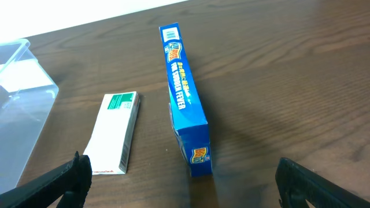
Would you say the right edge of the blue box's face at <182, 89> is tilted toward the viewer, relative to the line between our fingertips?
yes
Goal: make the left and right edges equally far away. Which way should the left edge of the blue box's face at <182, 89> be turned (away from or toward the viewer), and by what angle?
turn it toward the viewer by 12 deg
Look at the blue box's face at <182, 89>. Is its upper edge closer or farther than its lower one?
farther
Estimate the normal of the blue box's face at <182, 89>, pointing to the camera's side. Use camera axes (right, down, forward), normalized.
(-0.14, -0.62, -0.77)
